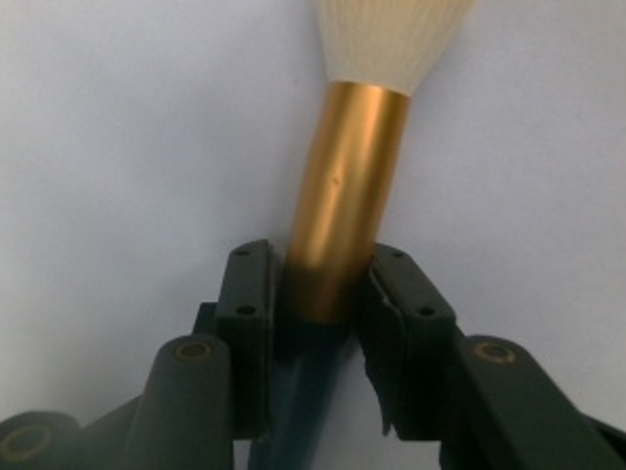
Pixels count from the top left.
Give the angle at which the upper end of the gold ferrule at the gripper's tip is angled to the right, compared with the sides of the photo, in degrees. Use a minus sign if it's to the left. 13
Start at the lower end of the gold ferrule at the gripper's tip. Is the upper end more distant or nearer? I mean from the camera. Nearer.
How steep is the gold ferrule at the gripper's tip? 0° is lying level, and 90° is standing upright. 4°.
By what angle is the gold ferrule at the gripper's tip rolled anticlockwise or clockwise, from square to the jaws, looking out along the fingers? Clockwise by 10°.
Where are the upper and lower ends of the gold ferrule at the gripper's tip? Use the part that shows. x=369, y=85 and x=314, y=322
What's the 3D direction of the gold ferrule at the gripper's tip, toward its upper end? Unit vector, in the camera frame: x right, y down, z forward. x=0.20, y=-0.95, z=-0.22
